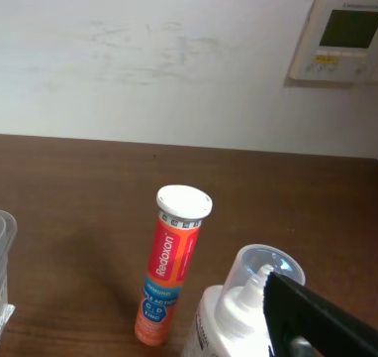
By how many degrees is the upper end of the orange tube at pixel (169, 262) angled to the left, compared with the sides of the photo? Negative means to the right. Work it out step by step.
Ends: upper (190, 186); lower (146, 344)
Result: -16
